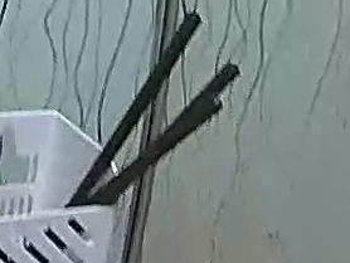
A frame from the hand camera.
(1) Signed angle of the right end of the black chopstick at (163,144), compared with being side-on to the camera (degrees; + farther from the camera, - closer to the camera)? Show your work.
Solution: Ends: right (241,72); left (84,215)
Axis, left to right (right, down, forward): [0.71, -0.63, -0.31]
Result: -20
